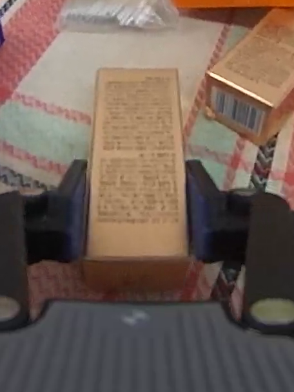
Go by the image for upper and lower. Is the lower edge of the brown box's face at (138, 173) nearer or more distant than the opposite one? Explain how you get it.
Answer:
Normal (right, down, forward): [-0.01, -0.51, -0.86]
Result: nearer
